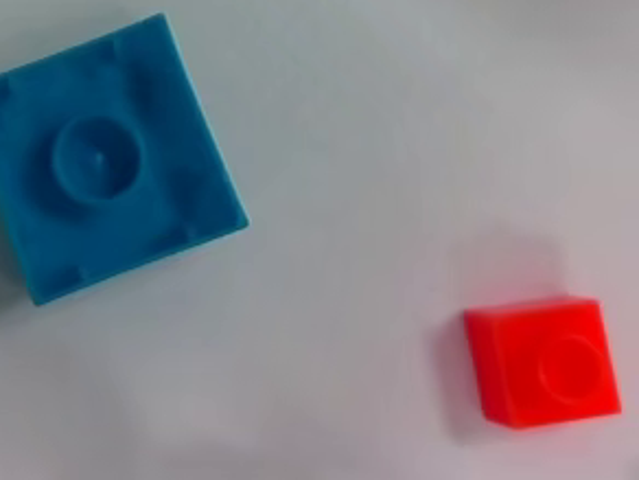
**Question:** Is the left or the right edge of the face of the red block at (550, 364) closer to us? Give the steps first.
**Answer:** Normal (right, down, forward): [0.24, 0.00, -0.97]
Result: left

